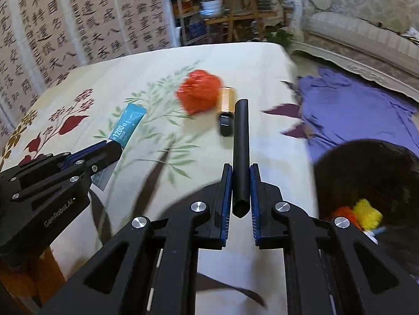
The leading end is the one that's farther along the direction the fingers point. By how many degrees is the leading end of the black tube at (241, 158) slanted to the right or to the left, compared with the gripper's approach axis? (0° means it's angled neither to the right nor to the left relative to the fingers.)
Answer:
0 degrees
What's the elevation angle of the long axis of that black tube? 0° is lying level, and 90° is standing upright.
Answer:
3 degrees
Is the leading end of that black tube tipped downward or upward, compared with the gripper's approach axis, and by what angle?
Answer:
32 degrees up
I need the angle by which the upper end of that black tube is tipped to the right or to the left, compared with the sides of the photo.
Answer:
0 degrees
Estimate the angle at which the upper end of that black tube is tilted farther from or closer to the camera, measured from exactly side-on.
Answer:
36 degrees farther
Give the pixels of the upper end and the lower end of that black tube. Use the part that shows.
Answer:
(241, 99) and (241, 218)
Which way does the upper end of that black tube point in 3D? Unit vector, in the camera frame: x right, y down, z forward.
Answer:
x=0.10, y=-0.84, z=0.53
